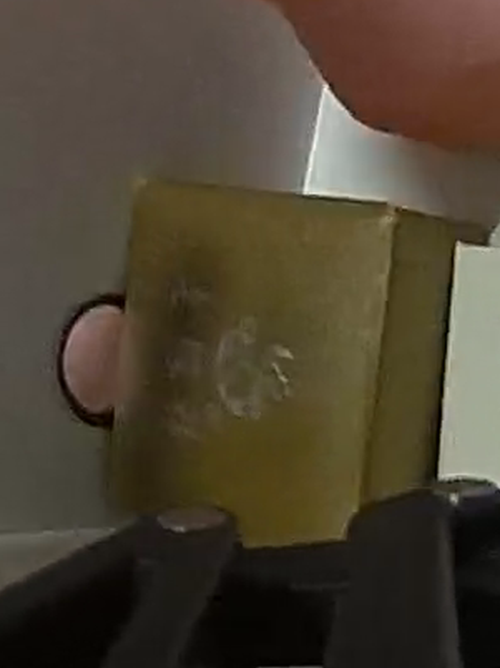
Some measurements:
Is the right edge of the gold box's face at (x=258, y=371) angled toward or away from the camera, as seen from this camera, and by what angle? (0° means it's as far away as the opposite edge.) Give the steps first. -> Normal (right, down, forward): [-0.65, -0.02, -0.76]
Result: toward by 41°
